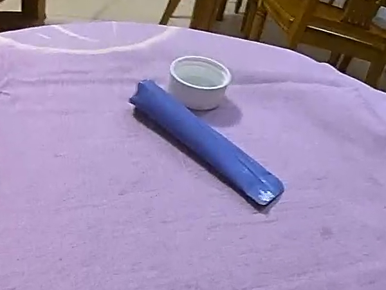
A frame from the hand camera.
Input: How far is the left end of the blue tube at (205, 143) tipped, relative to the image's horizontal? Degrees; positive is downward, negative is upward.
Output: -39
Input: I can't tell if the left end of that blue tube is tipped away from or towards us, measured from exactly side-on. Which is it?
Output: away from us
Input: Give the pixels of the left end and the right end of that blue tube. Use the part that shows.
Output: (135, 88) and (275, 200)
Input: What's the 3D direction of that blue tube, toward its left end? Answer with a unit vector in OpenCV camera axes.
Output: (-0.70, -0.58, 0.43)
